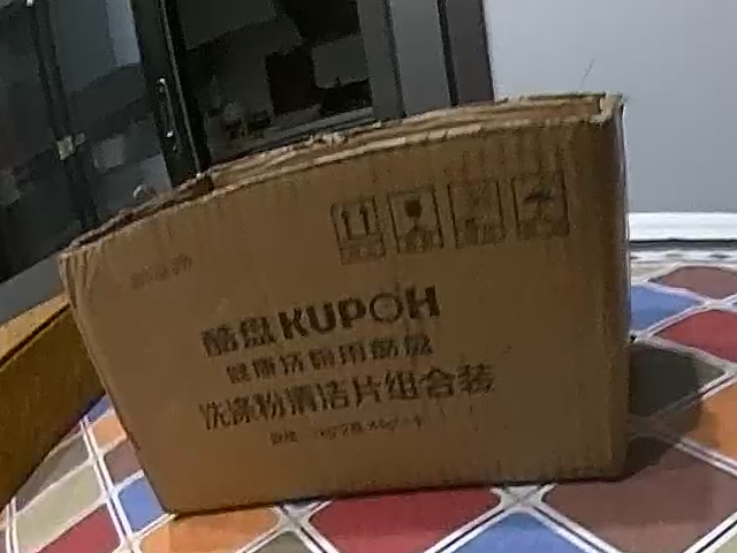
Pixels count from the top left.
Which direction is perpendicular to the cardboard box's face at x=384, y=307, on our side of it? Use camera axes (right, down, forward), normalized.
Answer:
[-0.30, 0.35, -0.89]
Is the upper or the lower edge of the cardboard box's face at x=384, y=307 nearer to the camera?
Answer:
upper
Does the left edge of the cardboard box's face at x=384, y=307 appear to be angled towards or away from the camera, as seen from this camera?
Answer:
away
